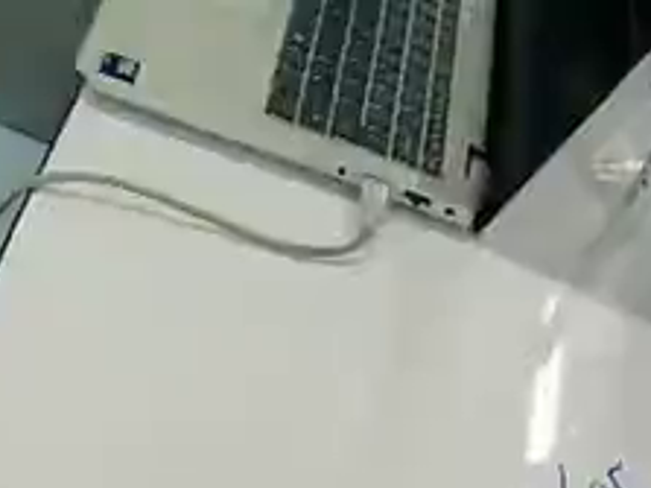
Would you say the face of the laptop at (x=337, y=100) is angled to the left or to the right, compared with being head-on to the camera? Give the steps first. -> Normal (right, down, forward): x=0.23, y=-0.76, z=-0.61
Result: Right
